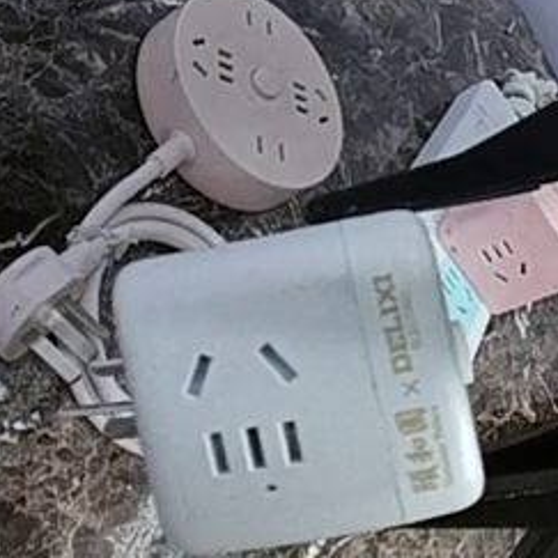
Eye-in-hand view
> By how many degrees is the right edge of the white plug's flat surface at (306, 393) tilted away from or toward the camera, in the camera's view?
3 degrees toward
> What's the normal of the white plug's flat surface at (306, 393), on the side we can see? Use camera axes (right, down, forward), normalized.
[-0.09, 0.02, -1.00]
